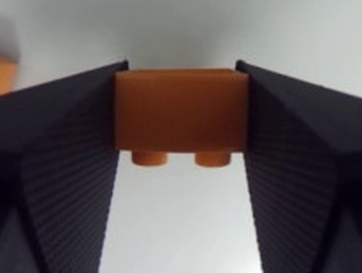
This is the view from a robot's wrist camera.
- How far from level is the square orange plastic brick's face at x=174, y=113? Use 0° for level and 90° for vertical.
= 5°
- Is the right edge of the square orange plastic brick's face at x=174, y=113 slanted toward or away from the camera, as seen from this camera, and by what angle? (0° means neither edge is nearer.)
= 5° toward
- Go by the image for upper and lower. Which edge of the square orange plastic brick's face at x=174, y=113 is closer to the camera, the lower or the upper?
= upper
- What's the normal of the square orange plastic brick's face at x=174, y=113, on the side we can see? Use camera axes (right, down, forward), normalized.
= (-0.06, 0.27, -0.96)
